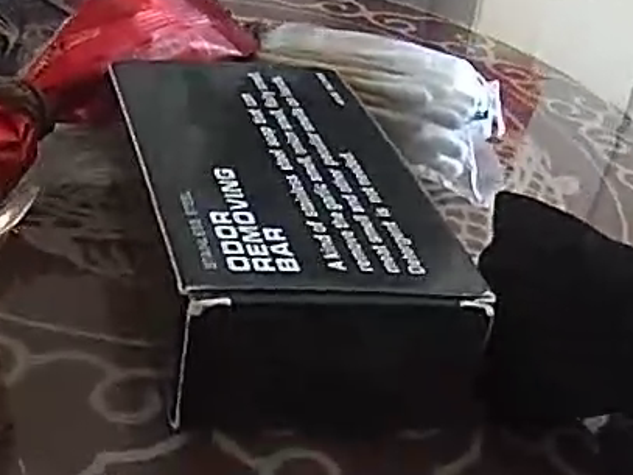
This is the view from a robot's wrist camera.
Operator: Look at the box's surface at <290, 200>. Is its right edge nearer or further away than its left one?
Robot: further away
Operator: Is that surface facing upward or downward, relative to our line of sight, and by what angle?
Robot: up by 58°
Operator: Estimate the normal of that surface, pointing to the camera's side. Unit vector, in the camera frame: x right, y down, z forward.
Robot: (0.19, -0.81, -0.55)
